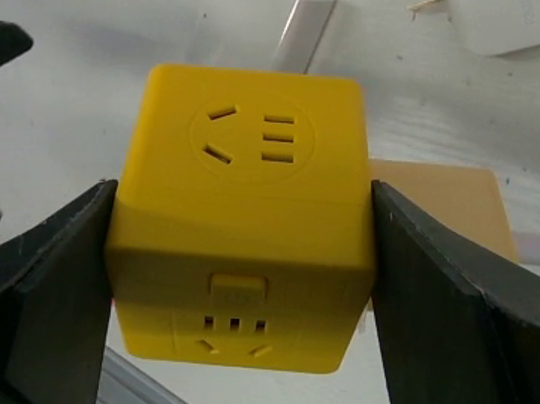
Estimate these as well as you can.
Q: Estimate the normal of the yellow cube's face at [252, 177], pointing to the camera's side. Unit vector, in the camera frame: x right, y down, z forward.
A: x=0.09, y=-0.54, z=-0.83
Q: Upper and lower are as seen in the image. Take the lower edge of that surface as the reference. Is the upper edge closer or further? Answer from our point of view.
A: further
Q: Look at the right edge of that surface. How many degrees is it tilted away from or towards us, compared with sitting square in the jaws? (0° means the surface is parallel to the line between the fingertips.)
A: 3 degrees away from us
